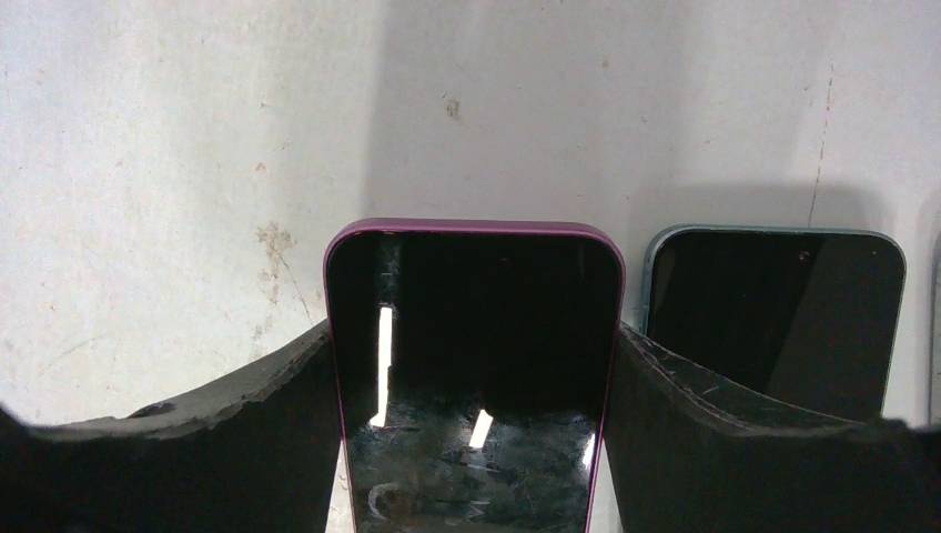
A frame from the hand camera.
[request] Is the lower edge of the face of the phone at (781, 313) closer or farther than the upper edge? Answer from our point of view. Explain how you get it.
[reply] Normal (right, down, forward): (-0.08, 0.14, -0.99)
Result: farther
